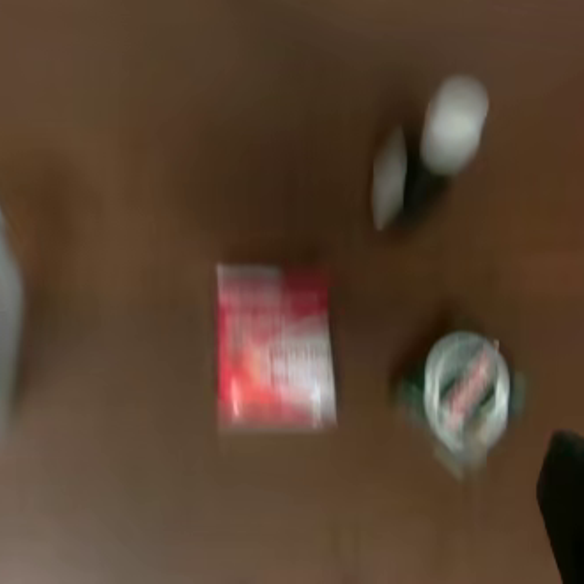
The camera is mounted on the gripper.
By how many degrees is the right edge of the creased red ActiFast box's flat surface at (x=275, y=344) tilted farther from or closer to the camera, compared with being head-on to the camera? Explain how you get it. Normal (right, down, forward): (0.16, -0.25, -0.96)
Result: Farther by 8 degrees.
